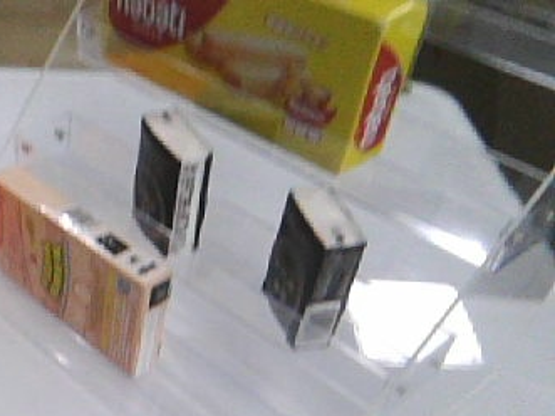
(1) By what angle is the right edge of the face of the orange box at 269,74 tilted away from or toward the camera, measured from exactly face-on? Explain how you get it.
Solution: Normal (right, down, forward): [-0.61, 0.36, -0.70]
Result: 40° toward
